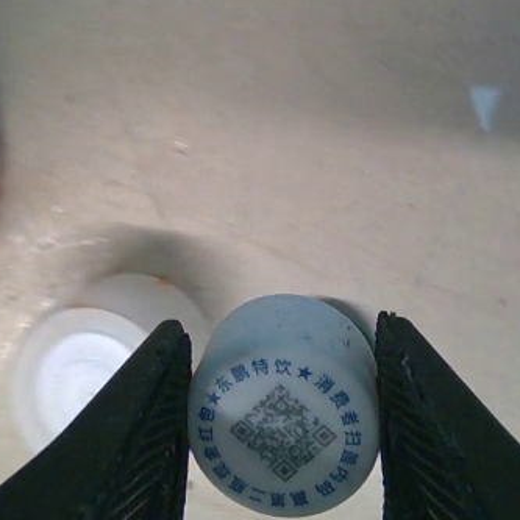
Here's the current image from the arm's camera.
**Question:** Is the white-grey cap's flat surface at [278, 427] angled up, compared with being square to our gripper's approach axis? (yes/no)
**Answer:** yes

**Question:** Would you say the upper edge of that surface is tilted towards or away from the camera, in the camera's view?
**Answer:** towards the camera

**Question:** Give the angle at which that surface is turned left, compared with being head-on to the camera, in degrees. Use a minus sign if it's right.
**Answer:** 6

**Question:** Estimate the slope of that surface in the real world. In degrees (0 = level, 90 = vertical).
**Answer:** 5 degrees

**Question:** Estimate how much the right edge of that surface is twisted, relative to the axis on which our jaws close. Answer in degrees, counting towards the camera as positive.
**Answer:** 5

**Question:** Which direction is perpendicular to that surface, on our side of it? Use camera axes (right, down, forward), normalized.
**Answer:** (-0.13, 0.27, -0.95)

